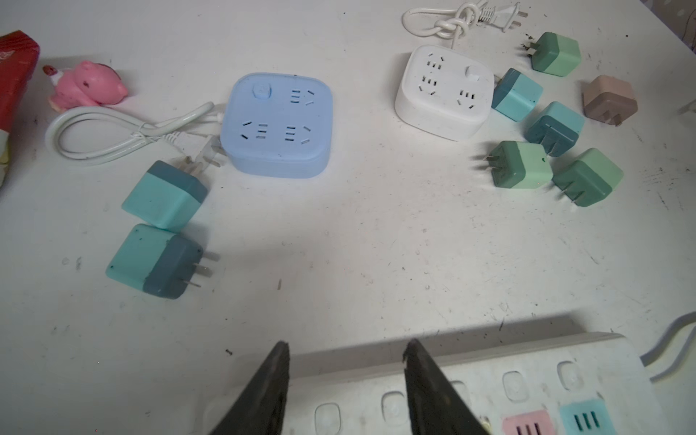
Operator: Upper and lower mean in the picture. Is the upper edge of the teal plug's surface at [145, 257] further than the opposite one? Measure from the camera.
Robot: Yep.
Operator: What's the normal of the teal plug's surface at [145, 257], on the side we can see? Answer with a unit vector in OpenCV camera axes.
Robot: x=0.05, y=-0.37, z=-0.93
